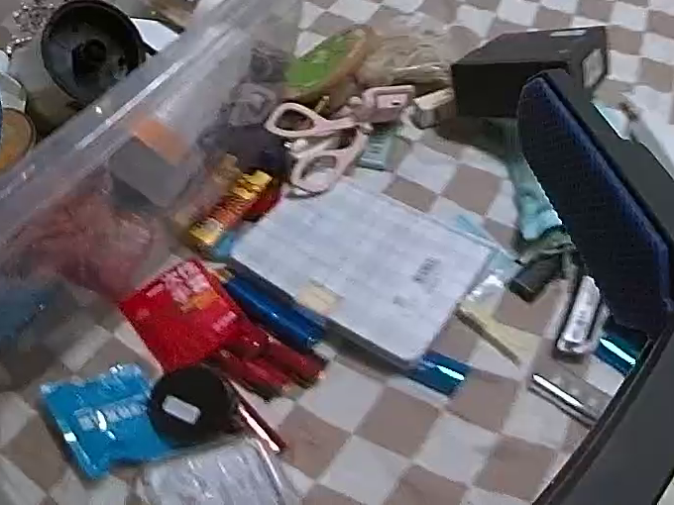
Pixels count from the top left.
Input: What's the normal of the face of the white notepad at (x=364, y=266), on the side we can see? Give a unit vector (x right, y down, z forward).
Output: (-0.02, -0.52, -0.85)
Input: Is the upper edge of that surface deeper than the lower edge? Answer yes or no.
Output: yes
